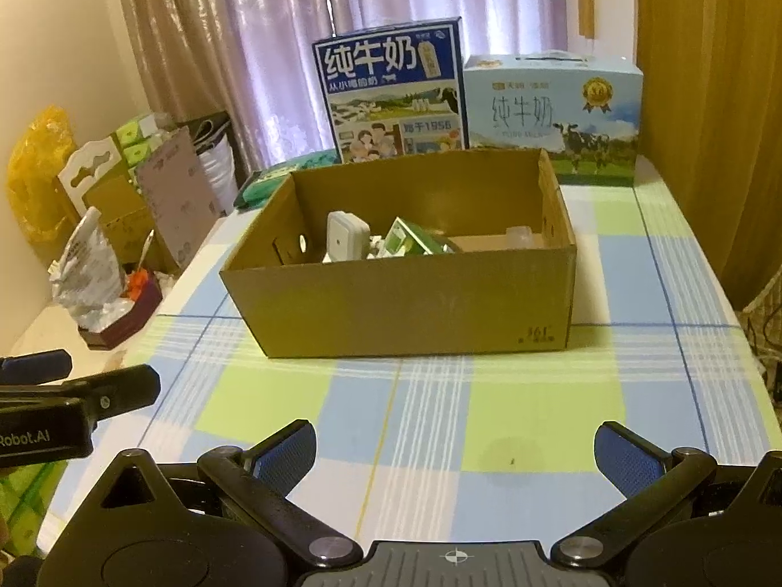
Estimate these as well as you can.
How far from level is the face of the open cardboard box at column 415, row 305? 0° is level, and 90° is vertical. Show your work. Normal (right, down, forward): [-0.14, 0.67, -0.73]
Up: [-0.20, -0.75, -0.64]
Result: 89 deg
